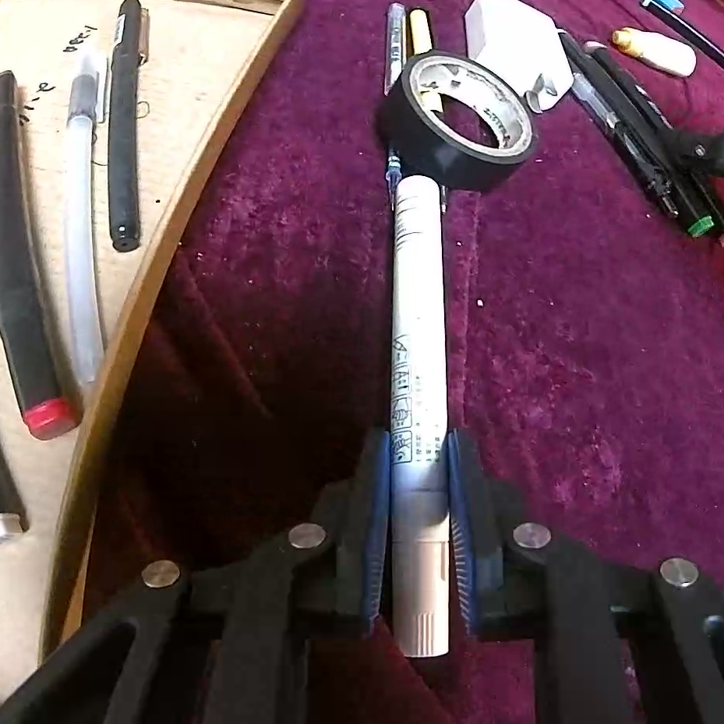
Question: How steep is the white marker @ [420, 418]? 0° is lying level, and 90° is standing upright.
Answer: 0 degrees.

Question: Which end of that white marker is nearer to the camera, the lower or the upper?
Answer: Lower.

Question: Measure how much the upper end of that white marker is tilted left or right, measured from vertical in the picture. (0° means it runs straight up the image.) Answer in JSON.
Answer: {"direction": "none", "degrees": 0}

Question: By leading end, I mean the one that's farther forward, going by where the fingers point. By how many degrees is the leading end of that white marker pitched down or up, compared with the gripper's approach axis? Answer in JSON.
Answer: {"direction": "up", "degrees": 50}

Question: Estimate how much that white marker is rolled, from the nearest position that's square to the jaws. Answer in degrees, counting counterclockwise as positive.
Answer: 0

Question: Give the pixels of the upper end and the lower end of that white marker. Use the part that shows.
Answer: [419, 175] and [421, 658]

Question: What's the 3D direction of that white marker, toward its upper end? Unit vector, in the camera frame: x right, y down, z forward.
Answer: [0.04, -0.94, 0.33]

